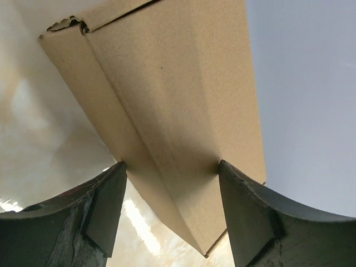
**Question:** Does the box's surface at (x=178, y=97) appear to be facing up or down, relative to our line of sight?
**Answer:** down

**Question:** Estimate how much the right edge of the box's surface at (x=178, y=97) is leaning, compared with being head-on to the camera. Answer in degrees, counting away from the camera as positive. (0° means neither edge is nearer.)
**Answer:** 39

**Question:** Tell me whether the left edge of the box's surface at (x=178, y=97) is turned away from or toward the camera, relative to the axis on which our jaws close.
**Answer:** toward

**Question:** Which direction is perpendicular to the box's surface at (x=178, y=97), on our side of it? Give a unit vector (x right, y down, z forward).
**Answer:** x=0.62, y=0.28, z=-0.73

